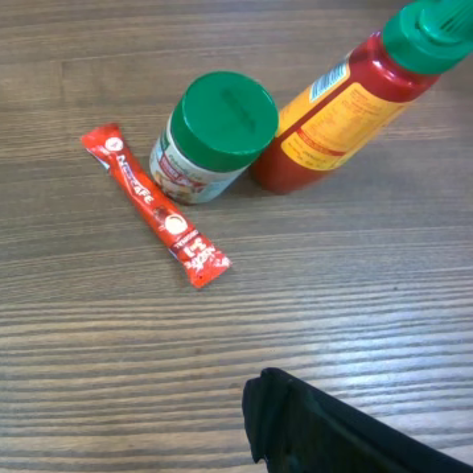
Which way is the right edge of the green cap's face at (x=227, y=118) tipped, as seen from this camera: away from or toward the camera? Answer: Away from the camera
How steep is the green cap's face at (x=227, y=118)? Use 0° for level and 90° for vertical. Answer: 4°
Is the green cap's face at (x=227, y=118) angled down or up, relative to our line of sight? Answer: Up
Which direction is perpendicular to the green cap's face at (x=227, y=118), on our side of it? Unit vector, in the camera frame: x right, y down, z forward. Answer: [0.37, -0.27, -0.89]
